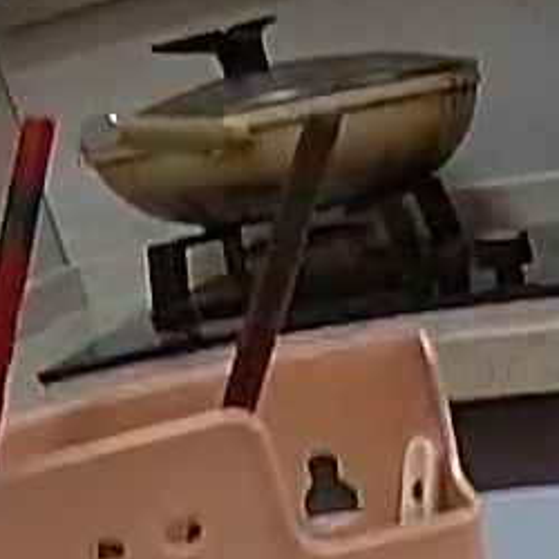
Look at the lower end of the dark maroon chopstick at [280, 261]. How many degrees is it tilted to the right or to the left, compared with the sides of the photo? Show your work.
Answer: Ends: lower [238, 410]; upper [324, 114]
Result: 16 degrees left
